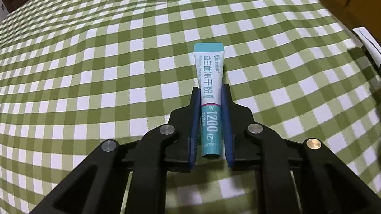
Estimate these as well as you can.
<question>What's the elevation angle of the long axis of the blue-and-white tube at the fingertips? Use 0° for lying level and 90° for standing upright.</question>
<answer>1 degree</answer>
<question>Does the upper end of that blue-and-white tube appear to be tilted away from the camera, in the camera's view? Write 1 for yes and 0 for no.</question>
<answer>1</answer>
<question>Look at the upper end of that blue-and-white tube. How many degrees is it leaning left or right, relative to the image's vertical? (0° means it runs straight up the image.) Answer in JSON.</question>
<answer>{"direction": "left", "degrees": 1}</answer>
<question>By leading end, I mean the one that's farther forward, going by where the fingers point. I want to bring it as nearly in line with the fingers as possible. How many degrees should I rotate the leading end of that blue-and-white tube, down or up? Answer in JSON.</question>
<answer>{"turn": "down", "degrees": 33}</answer>
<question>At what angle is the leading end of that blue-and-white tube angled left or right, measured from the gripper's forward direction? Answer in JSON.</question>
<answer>{"direction": "none", "degrees": 0}</answer>
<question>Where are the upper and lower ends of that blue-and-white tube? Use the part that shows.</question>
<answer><210, 43> and <211, 157></answer>
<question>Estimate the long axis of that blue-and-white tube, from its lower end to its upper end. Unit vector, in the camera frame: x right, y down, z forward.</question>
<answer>[0.05, -0.92, 0.39]</answer>
